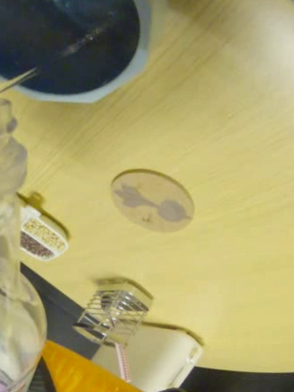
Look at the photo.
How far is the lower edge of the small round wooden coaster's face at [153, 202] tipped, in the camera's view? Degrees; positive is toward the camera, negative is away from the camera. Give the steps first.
Normal (right, down, forward): x=-0.32, y=0.62, z=-0.72
Result: -42
